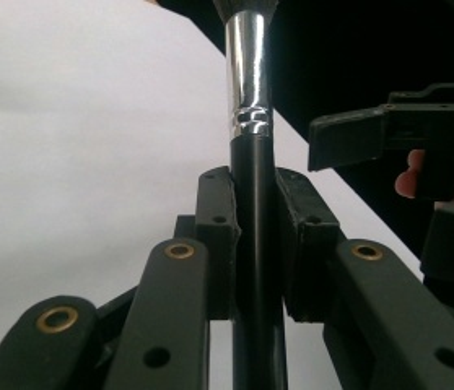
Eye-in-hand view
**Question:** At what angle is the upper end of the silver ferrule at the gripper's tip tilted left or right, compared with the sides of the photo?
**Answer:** Left by 4 deg

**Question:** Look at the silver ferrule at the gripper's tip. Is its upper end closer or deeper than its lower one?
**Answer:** Deeper

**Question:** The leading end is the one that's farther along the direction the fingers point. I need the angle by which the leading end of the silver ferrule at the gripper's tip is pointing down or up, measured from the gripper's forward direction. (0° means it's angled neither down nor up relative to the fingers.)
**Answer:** Up by 54 deg

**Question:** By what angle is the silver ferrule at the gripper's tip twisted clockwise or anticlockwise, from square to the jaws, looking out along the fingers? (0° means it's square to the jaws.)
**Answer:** Anticlockwise by 2 deg

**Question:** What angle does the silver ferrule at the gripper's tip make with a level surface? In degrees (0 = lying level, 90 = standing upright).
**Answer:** 25 deg

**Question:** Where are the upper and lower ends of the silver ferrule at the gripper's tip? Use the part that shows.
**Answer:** (245, 11) and (254, 137)

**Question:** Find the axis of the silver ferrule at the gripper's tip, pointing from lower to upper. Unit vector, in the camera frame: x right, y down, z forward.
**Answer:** x=-0.04, y=-0.95, z=0.31

